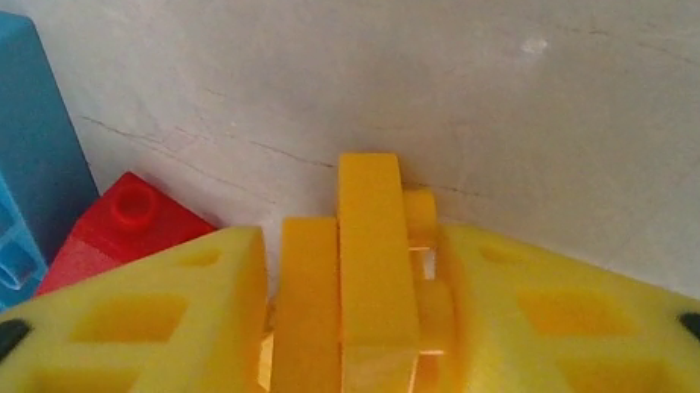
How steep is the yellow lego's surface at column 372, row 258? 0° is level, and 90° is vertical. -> 87°
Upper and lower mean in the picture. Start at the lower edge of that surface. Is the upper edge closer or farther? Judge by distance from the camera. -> farther
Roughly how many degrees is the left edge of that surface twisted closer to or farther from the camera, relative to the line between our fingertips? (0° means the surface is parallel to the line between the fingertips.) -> farther from the camera by 3°
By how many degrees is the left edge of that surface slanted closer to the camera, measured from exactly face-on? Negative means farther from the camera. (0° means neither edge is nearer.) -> -2
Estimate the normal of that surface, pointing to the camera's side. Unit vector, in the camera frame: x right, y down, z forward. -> (-0.06, -0.63, -0.78)
